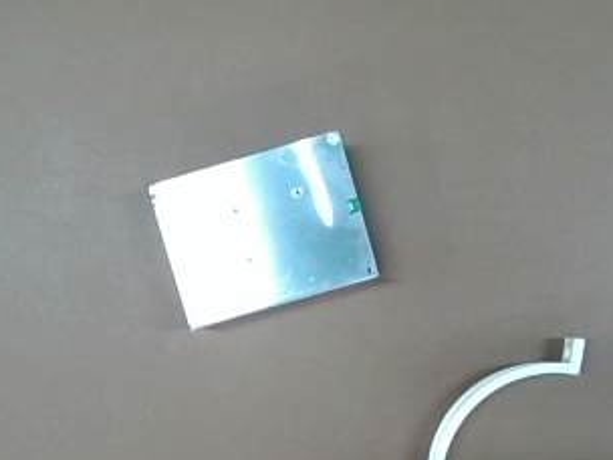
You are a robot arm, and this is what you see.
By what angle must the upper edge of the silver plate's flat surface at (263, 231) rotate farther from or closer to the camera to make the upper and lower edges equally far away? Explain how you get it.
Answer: Normal (right, down, forward): x=-0.03, y=-0.06, z=-1.00
Result: Turn it 3 deg closer to the camera.
